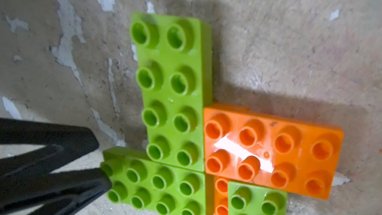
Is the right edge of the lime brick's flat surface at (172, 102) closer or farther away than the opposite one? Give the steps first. Normal (right, down, forward): (-0.53, 0.13, -0.84)
Result: closer
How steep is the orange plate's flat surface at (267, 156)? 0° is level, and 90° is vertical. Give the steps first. Normal (right, down, forward): (-0.56, 0.13, -0.82)
Up: (-0.56, 0.15, -0.82)
Result: 1°
